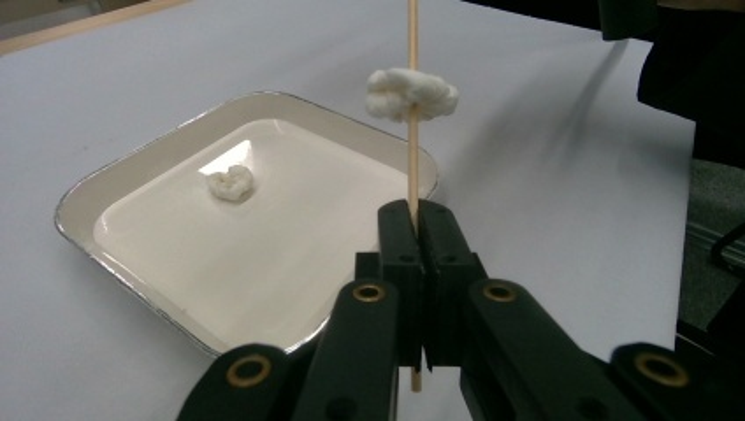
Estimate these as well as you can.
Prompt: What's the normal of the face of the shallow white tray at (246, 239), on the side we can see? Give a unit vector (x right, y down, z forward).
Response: [0.04, -0.69, -0.73]

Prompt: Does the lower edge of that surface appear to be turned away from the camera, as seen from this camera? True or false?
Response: False.

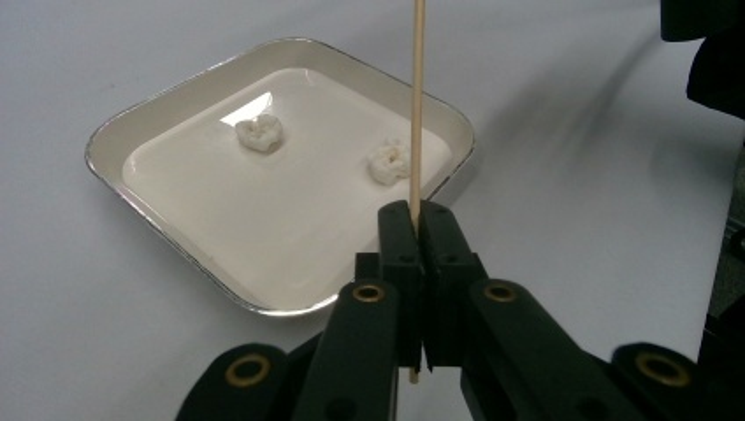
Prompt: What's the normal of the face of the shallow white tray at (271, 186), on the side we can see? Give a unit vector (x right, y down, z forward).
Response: [0.07, -0.60, -0.79]

